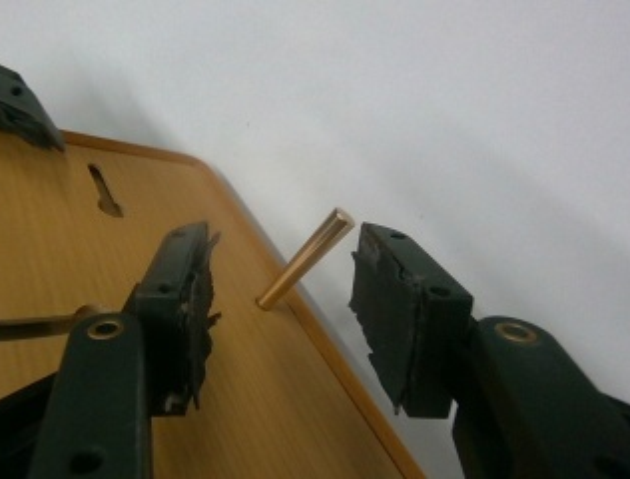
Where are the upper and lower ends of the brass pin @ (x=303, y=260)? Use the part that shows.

(x=347, y=214) and (x=260, y=306)

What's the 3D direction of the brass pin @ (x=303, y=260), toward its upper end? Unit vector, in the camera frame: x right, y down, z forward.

(0.58, -0.63, -0.51)

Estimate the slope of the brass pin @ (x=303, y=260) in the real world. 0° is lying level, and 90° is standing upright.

43 degrees

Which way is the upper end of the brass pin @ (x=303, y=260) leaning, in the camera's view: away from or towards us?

towards us

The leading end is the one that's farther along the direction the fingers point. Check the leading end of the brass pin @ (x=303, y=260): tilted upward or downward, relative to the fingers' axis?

downward

